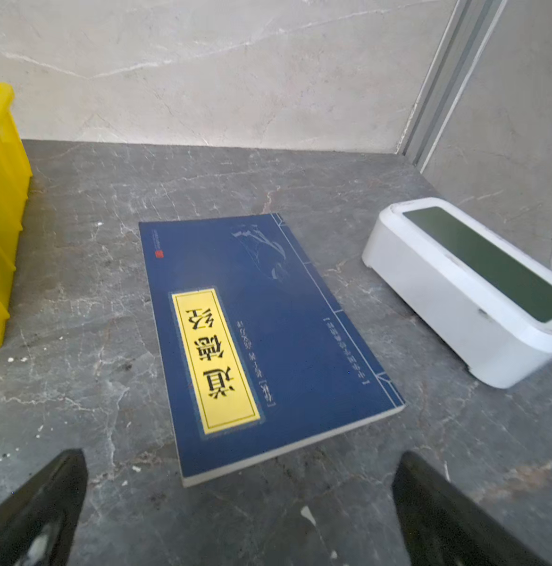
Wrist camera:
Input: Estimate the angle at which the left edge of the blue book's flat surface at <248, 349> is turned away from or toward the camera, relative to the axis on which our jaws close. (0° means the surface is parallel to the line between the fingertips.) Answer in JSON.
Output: {"direction": "toward", "degrees": 6}
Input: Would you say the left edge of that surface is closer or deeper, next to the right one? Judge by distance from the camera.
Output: Closer
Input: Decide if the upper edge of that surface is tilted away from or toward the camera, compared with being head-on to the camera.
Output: Away
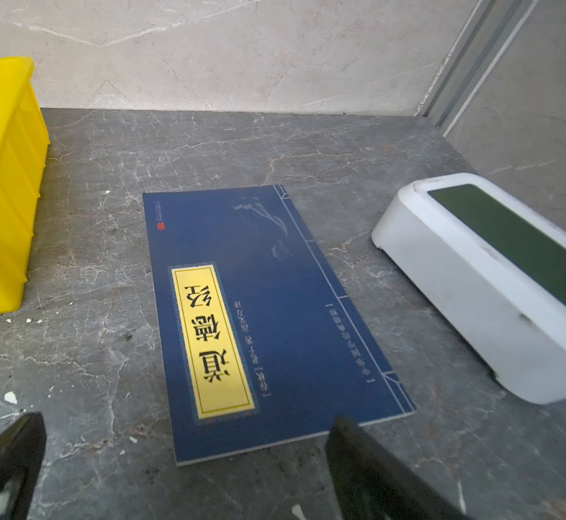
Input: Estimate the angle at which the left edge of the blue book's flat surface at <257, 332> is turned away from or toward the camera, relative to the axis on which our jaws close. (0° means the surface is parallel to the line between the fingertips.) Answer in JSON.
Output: {"direction": "toward", "degrees": 2}
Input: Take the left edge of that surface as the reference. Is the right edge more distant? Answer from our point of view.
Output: Yes
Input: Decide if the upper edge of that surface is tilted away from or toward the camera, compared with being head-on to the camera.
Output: Away
